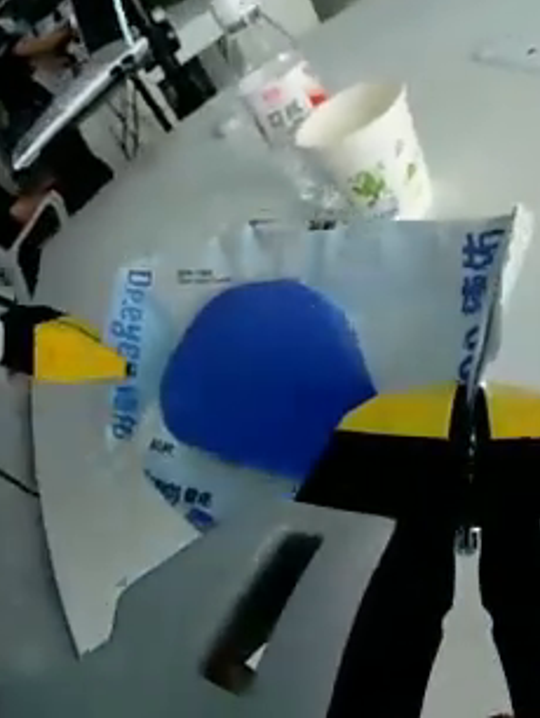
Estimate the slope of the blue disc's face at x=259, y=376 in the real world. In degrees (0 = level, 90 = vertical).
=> 22 degrees.
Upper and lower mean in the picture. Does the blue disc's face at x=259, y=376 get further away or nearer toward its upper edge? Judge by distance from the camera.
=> Further away.
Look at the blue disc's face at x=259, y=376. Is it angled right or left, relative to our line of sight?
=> Left.
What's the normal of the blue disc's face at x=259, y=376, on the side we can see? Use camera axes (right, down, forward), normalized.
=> (-0.67, -0.16, -0.72)
